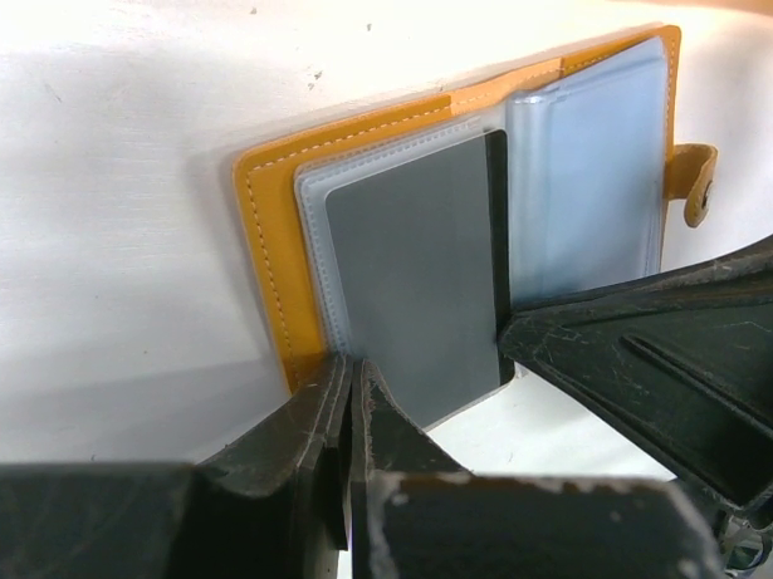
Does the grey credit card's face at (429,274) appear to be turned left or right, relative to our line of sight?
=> right
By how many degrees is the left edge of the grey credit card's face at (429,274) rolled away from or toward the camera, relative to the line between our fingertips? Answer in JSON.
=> {"direction": "toward", "degrees": 31}
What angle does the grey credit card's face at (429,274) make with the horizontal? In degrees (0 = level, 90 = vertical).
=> 2°
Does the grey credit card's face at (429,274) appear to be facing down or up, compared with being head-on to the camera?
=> down
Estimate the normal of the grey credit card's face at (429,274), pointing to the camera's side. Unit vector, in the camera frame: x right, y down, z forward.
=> [0.52, 0.32, -0.79]
